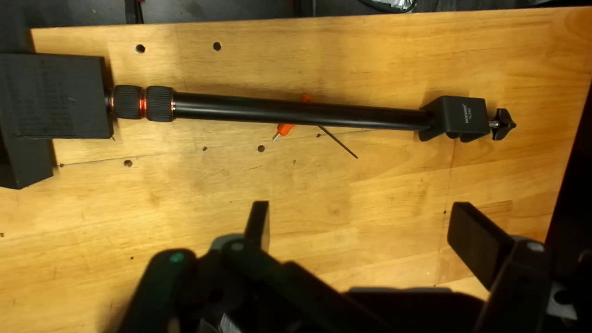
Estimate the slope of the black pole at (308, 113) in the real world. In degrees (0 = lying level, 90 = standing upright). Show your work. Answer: Ends: left (107, 101); right (514, 125)
Axis, right to left (right, down, forward): [-0.96, -0.01, -0.28]
Up: [0.24, 0.36, -0.90]
Result: 1 degree
